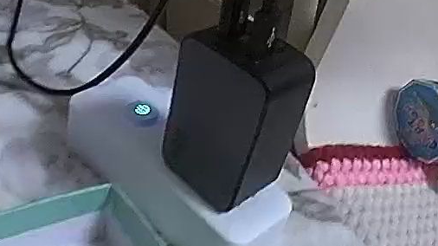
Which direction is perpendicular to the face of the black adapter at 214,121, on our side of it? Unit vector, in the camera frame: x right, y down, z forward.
[-0.60, 0.34, -0.72]
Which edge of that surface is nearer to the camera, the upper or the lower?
the upper edge
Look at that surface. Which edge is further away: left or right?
the left edge
